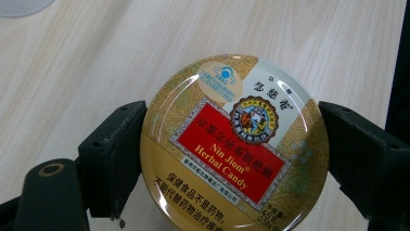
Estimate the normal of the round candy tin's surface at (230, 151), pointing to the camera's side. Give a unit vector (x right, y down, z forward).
[-0.01, -0.06, -1.00]
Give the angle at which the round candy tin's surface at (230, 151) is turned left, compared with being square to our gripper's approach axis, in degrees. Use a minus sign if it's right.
-1
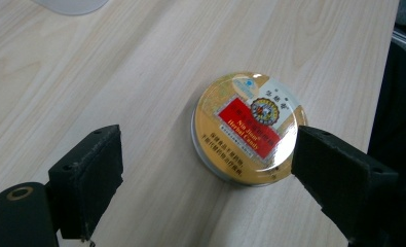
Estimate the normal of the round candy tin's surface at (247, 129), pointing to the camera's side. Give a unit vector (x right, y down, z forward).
[0.16, -0.33, -0.93]
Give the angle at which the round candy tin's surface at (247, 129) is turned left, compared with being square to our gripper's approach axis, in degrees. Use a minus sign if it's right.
-7
